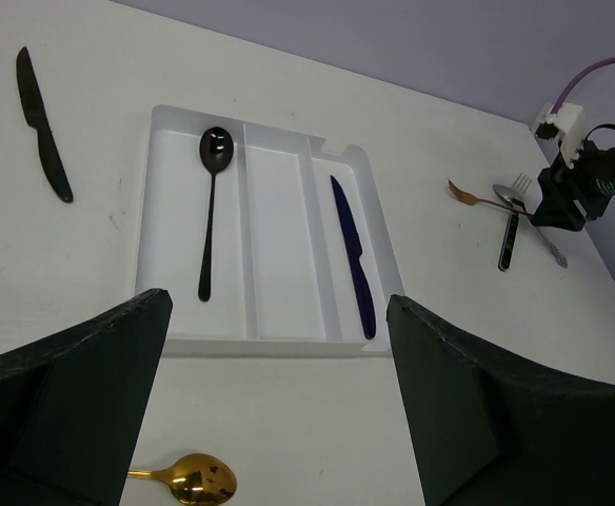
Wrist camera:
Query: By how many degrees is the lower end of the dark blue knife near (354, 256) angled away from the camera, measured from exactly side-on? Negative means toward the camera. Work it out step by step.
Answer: Ends: lower (372, 338); upper (335, 175)
Axis, upper to lower (right, down, forward): x=0.14, y=0.86, z=-0.50
Result: -29
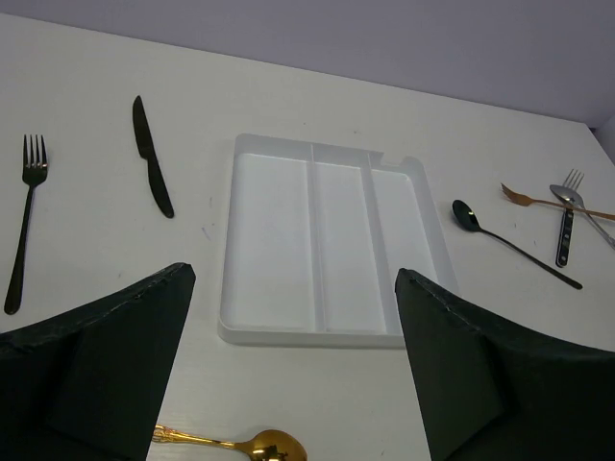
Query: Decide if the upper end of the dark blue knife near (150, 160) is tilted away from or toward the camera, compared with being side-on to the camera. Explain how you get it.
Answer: Ends: upper (132, 97); lower (168, 218)
Axis, lower to upper (right, down, forward): x=-0.40, y=-0.80, z=0.45
Result: away
